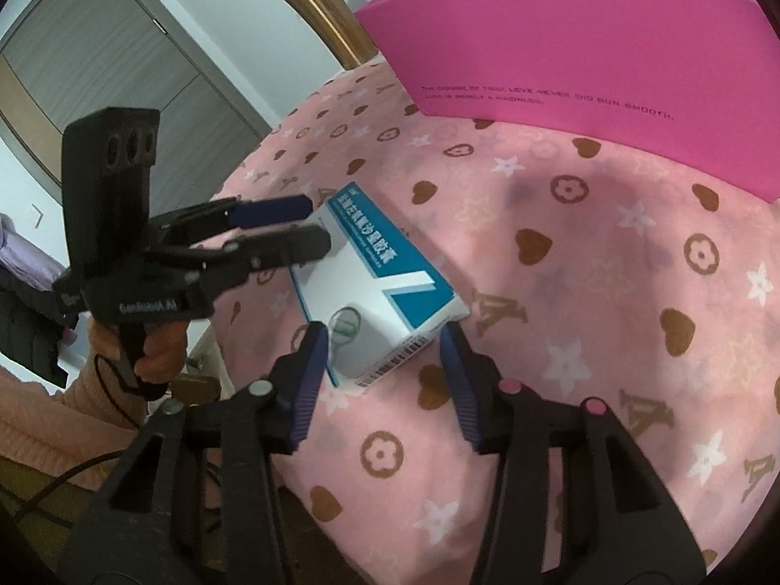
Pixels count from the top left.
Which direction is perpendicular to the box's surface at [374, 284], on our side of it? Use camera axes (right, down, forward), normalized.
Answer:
[-0.42, -0.47, -0.78]
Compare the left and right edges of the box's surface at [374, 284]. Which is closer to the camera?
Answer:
right
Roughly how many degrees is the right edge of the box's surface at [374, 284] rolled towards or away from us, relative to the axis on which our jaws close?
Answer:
26 deg towards
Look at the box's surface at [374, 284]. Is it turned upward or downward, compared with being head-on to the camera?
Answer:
up
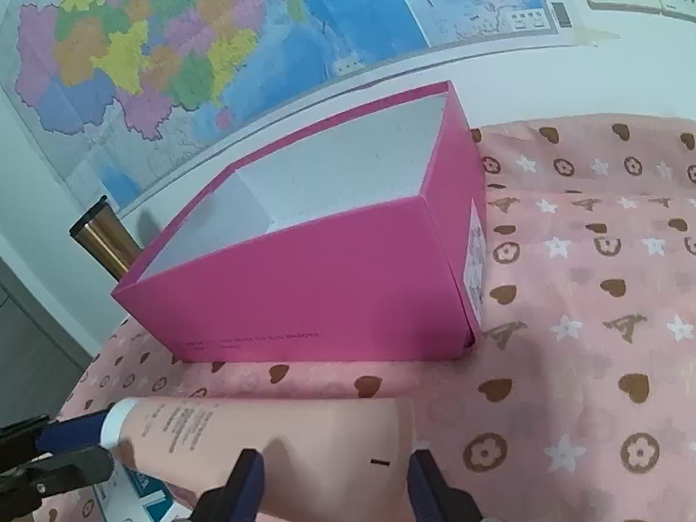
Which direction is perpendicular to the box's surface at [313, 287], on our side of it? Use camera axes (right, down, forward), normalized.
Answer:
[-0.29, 0.64, -0.71]
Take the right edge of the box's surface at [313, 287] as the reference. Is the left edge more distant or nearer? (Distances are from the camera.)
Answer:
more distant
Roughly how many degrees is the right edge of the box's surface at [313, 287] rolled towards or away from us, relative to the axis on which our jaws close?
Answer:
19 deg towards
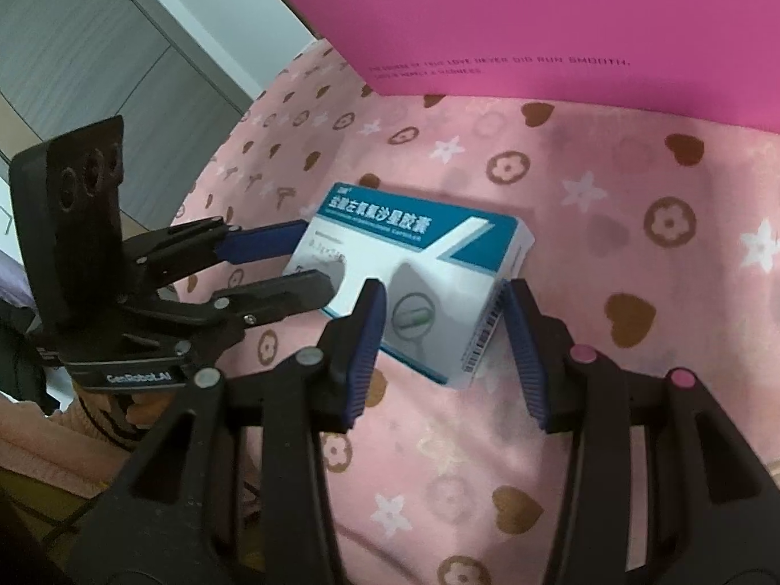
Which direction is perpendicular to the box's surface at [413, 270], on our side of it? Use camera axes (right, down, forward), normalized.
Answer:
[-0.54, -0.26, -0.80]
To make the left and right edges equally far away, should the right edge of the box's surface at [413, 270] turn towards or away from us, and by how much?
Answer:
turn it 31 deg away from us
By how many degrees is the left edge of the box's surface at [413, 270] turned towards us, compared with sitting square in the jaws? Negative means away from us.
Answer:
-25
